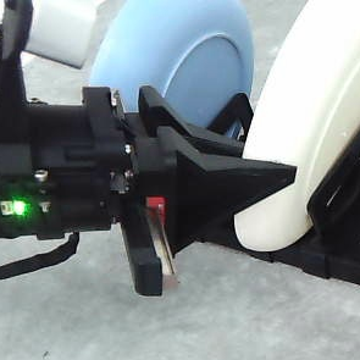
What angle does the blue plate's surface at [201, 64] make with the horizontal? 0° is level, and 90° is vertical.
73°

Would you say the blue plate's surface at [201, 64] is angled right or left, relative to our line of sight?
right

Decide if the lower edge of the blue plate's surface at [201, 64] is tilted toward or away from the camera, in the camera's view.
away

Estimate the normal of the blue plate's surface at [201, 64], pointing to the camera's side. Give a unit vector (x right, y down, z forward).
[0.76, 0.36, -0.54]

